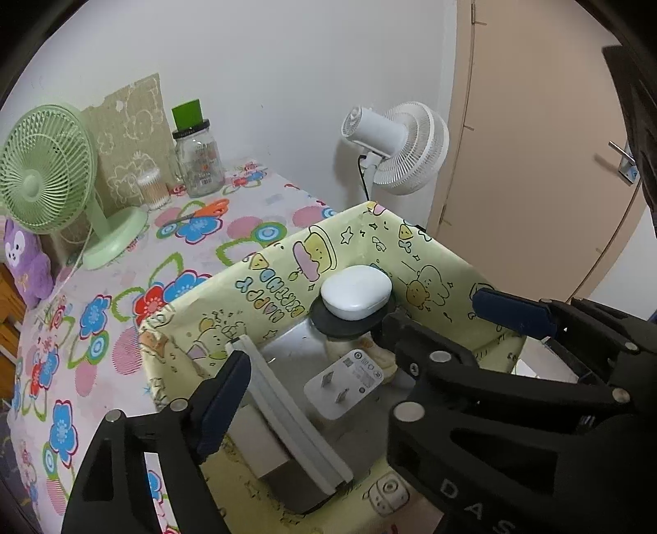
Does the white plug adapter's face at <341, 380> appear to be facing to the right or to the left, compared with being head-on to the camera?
to the right
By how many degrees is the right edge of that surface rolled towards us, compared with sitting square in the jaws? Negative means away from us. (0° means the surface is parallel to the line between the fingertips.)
-7
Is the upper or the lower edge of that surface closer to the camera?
the lower edge
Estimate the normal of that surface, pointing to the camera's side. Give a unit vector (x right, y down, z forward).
[0.12, -0.70, -0.70]
